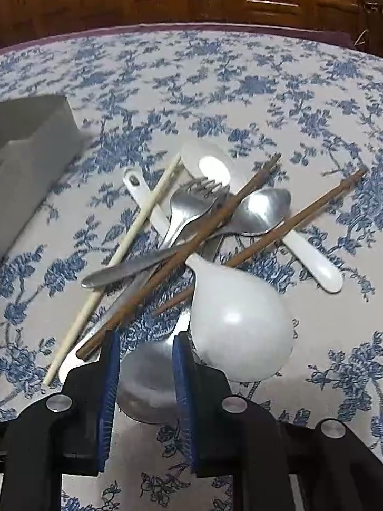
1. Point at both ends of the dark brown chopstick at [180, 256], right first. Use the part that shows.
[280, 155] and [78, 356]
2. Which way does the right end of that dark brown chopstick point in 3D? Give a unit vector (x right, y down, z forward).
(0.64, -0.65, 0.41)
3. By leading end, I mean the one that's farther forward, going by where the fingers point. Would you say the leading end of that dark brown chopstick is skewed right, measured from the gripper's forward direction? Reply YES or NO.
YES
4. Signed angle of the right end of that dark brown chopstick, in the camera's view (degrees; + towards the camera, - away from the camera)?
-28
